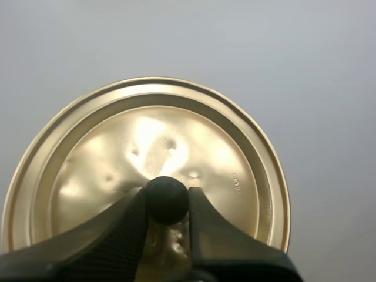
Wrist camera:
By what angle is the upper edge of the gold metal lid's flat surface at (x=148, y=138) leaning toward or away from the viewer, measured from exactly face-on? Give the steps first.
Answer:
Normal (right, down, forward): [0.14, -0.17, -0.98]
Result: Away from the viewer by 11 deg
